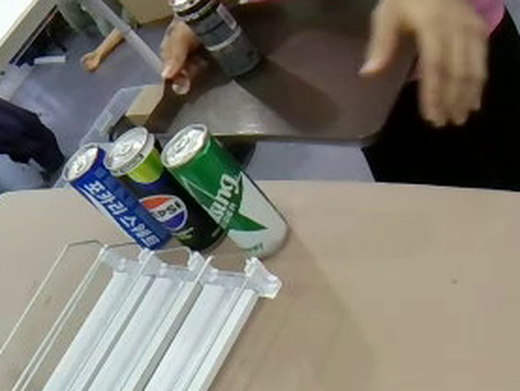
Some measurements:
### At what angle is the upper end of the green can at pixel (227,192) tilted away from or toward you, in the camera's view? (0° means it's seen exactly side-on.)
27 deg toward

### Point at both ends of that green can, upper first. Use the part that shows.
(175,135) and (277,250)

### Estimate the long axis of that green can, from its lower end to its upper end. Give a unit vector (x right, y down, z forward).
x=-0.56, y=-0.67, z=-0.48

